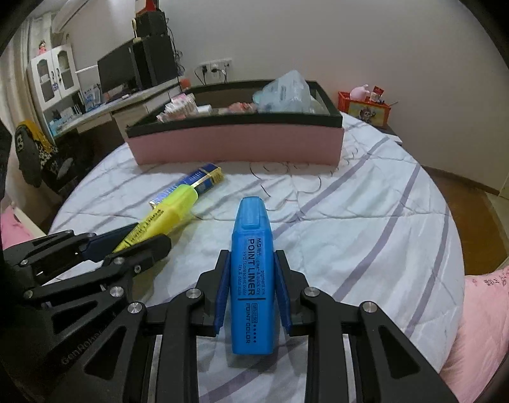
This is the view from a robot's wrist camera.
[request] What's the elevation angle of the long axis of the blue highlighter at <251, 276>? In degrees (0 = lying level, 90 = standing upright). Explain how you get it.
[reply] Ends: upper <250, 196>; lower <252, 354>
Axis, lower to upper (right, down, forward): x=-0.02, y=-0.81, z=0.58
Up: x=-0.08, y=-0.72, z=-0.69
Result: 11 degrees
